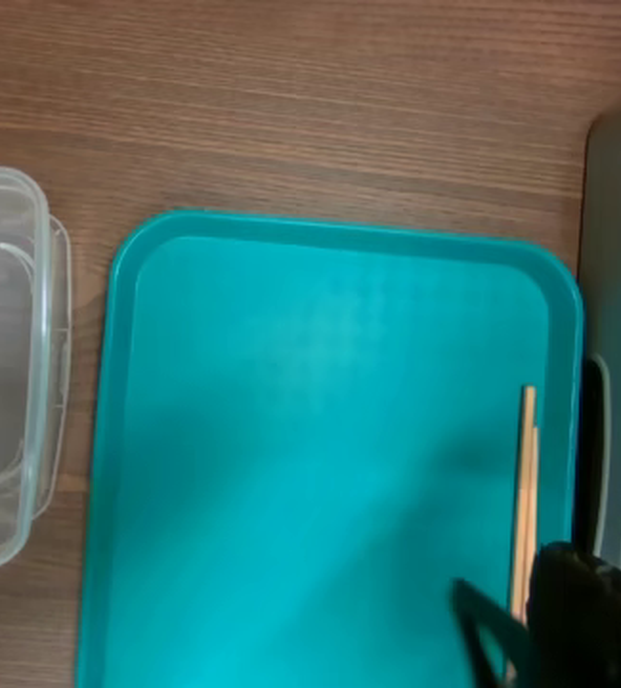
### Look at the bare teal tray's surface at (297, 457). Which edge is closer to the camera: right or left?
The left edge

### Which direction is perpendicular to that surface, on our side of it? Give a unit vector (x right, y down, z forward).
x=0.20, y=-0.03, z=-0.98

